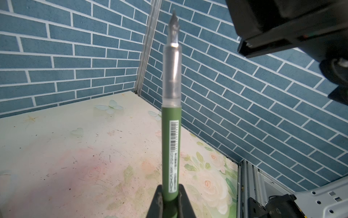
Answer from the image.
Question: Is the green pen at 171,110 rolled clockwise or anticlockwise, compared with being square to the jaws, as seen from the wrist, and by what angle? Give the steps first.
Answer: Ends: upper 173,11; lower 169,201
Axis, lower to upper (right, down, forward): (0.02, -0.99, -0.12)
Fingers: (-0.05, -0.38, 0.92)
Result: 1 deg clockwise

